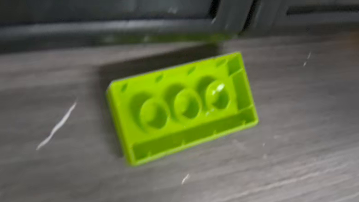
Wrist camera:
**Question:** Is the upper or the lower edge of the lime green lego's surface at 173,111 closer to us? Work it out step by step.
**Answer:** Normal (right, down, forward): x=0.42, y=-0.29, z=-0.86
Result: the lower edge

